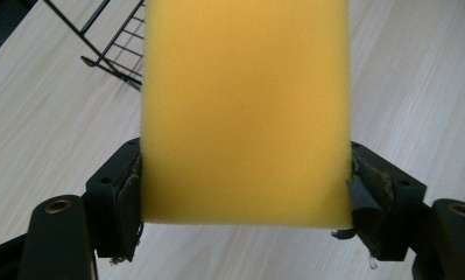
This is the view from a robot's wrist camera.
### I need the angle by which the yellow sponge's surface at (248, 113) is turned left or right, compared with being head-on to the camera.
5° right

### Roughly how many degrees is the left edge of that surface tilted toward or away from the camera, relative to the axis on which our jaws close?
2° away

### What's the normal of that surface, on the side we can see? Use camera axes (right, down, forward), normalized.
[0.03, -0.05, -1.00]

